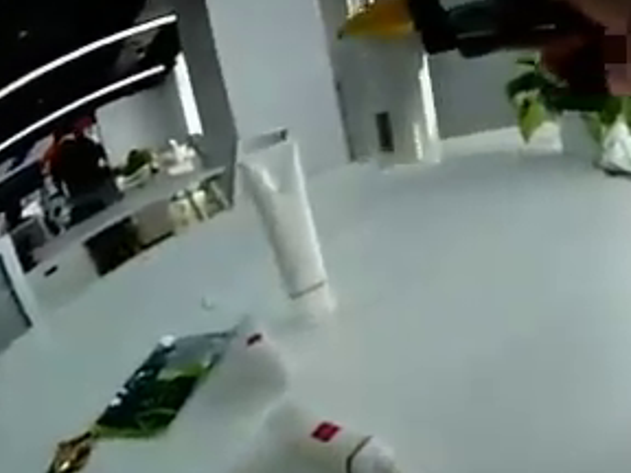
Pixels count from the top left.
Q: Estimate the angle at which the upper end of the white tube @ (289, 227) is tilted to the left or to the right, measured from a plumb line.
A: 2° left
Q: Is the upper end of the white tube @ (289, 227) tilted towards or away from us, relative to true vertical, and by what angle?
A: 3° away
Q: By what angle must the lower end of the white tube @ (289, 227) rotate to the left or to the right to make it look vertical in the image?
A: turn it 18° left
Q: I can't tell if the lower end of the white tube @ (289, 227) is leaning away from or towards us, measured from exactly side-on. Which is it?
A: away
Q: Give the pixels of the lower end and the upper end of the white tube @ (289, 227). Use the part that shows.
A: (318, 312) and (263, 142)
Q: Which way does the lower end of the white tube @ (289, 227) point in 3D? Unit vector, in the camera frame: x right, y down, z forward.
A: x=0.29, y=0.92, z=0.25
